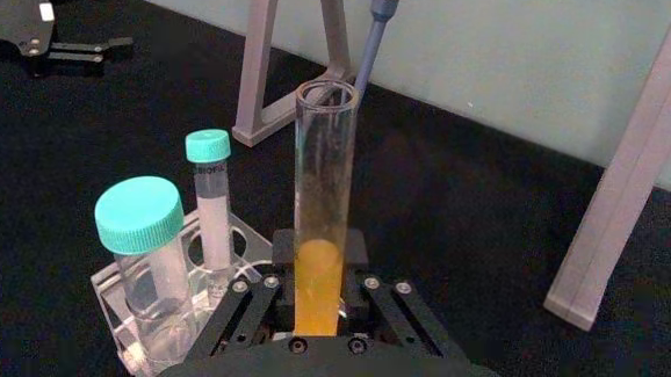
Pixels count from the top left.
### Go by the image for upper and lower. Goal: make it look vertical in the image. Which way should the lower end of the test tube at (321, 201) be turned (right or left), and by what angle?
Turn it 3 degrees right

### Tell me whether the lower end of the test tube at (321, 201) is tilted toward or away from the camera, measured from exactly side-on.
Away from the camera

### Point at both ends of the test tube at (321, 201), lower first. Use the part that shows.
(314, 336) and (327, 80)

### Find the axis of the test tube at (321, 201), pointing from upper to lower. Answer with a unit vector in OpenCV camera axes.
(-0.06, 0.81, 0.58)

